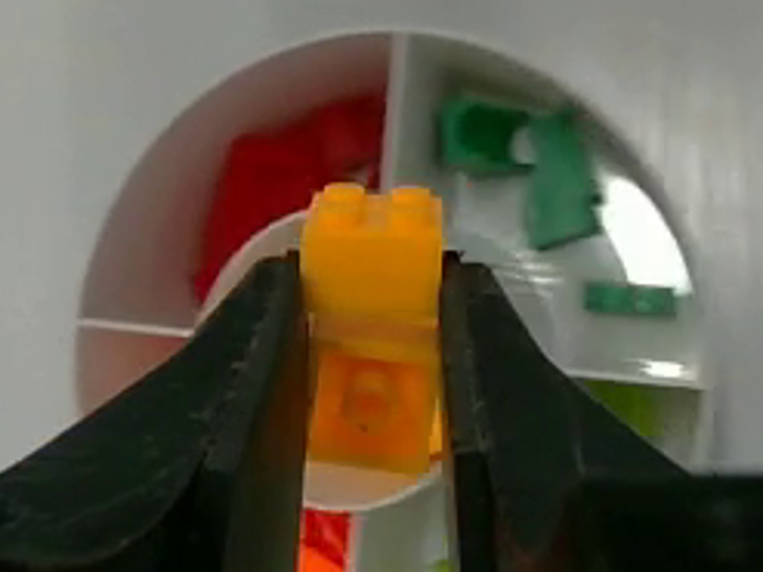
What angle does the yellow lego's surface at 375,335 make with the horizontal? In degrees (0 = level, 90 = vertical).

31 degrees

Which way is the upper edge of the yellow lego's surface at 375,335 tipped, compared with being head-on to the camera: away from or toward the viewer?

Toward

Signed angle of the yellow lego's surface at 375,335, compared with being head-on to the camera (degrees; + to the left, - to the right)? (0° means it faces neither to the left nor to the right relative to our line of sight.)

4

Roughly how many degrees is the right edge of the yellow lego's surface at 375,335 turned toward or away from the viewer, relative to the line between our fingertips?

2 degrees toward

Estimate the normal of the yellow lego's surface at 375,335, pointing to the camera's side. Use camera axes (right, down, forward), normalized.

x=-0.06, y=0.46, z=-0.89

